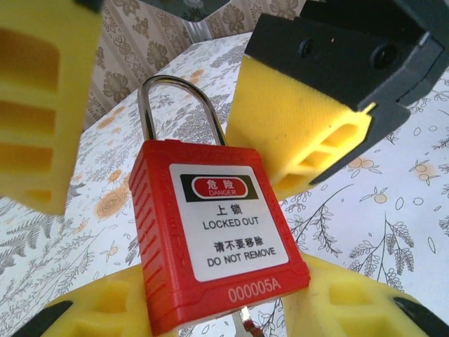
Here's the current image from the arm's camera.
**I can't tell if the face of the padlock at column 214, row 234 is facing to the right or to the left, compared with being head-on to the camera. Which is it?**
To the right.

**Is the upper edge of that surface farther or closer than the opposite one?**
Farther.

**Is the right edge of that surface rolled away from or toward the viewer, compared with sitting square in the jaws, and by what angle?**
26° away from the viewer.

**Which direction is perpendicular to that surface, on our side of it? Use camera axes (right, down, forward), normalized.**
(0.42, -0.52, -0.75)

